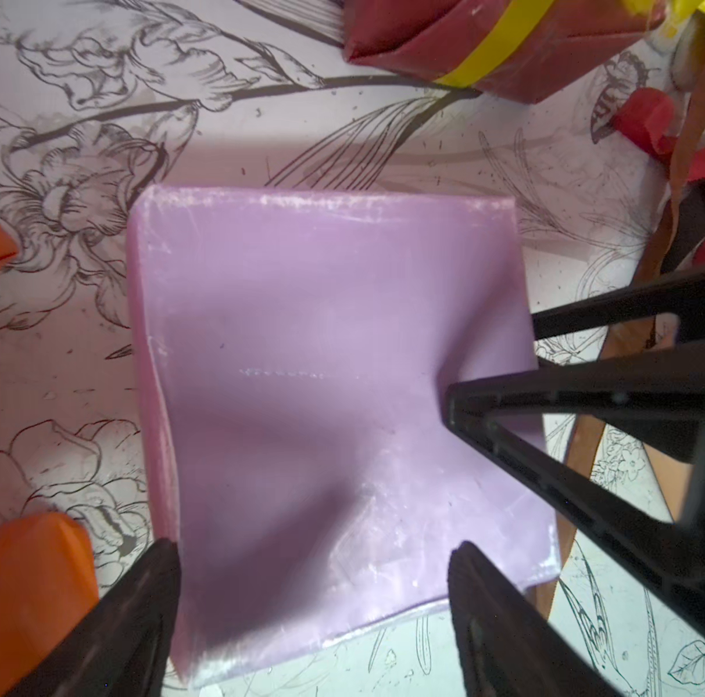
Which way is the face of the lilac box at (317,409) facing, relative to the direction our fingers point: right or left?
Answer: Right
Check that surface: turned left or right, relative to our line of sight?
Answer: Right
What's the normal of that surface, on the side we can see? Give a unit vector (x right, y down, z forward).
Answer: [0.38, -0.04, -0.92]
